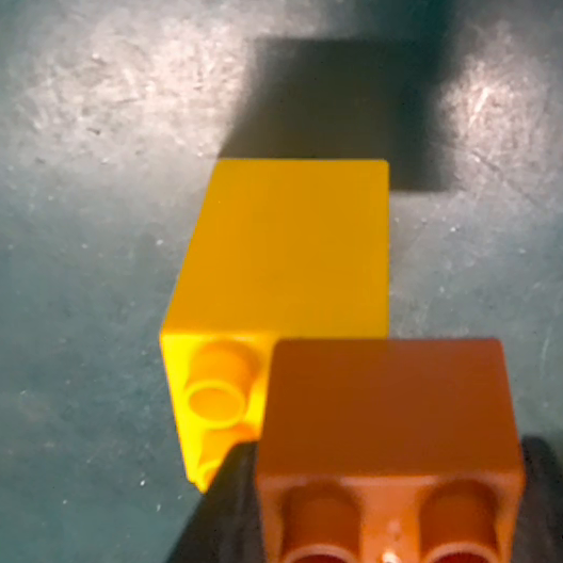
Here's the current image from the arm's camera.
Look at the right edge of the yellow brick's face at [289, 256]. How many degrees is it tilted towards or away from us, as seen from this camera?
Towards us by 2°
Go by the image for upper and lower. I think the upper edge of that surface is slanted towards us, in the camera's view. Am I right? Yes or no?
No
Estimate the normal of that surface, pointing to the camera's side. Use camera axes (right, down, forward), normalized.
(-0.04, -0.68, -0.73)
